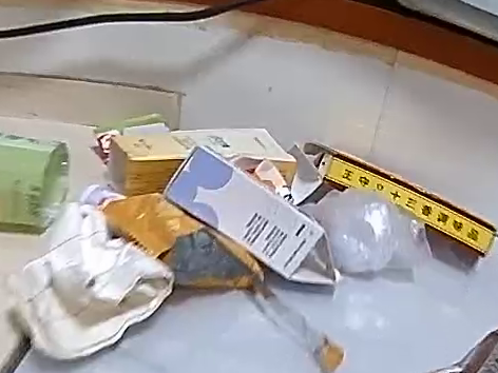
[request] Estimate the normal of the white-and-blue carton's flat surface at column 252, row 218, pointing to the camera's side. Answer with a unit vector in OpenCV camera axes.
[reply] (0.06, 0.08, -0.99)
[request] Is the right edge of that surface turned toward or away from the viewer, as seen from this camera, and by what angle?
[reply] away by 4 deg
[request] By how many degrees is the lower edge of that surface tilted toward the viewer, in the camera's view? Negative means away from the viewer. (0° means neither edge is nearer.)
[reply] -7
